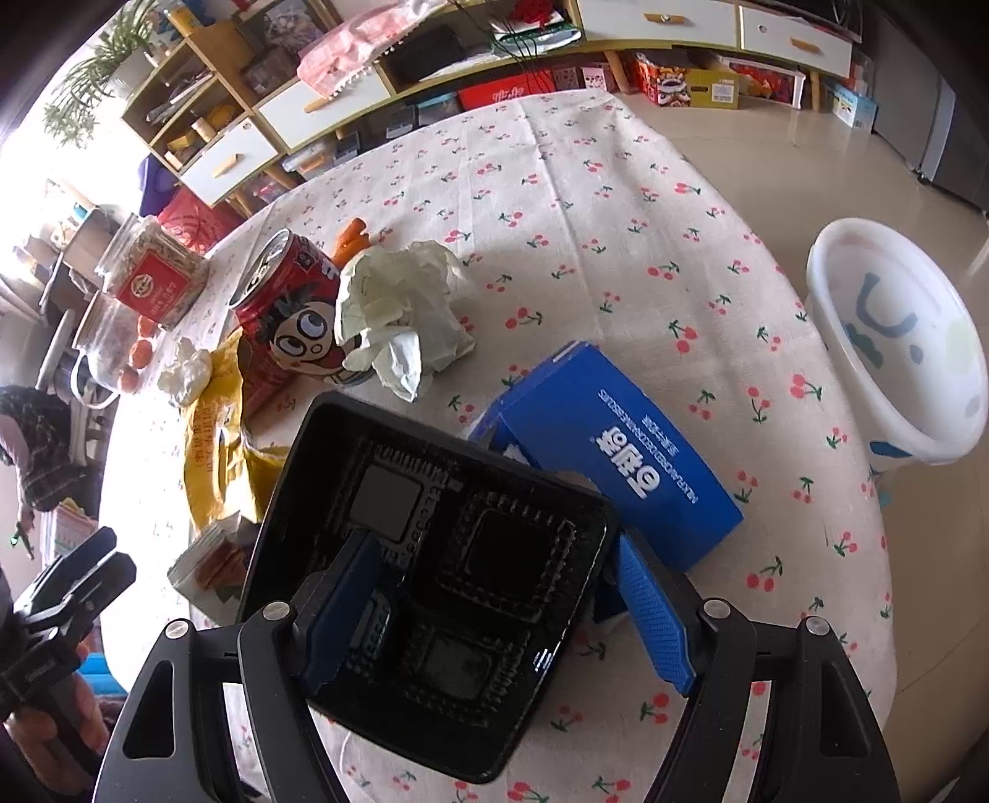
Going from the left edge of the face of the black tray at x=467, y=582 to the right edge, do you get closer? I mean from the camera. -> Yes.
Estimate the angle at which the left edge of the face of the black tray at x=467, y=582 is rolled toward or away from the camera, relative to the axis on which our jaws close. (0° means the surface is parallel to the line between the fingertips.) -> 10 degrees away.
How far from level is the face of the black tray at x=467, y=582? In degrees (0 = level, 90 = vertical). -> 7 degrees.
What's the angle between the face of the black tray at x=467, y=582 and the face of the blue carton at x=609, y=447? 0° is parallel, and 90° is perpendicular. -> 10 degrees.
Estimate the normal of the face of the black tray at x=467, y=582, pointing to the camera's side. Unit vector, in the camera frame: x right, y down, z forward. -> (-0.18, -0.32, -0.93)
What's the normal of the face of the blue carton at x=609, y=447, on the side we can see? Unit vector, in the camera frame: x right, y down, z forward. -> (-0.33, -0.39, -0.86)
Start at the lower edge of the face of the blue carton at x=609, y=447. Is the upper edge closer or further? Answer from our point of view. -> Further.
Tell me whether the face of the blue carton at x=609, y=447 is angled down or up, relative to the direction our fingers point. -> Up.
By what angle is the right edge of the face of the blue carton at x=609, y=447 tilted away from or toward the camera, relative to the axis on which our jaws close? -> 19 degrees toward.
